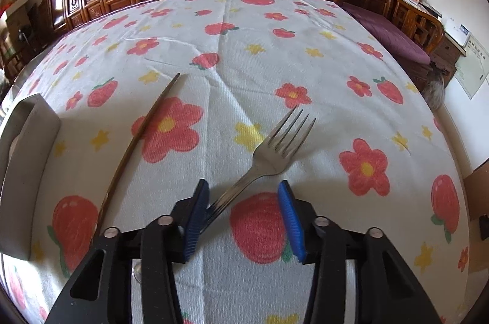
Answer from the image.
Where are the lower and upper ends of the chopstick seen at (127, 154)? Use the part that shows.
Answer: (93, 242) and (178, 72)
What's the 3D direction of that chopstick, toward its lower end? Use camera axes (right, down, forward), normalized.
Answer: x=-0.24, y=0.88, z=-0.41
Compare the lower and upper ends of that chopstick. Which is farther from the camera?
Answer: the upper end
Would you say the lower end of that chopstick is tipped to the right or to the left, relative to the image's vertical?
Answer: to the left
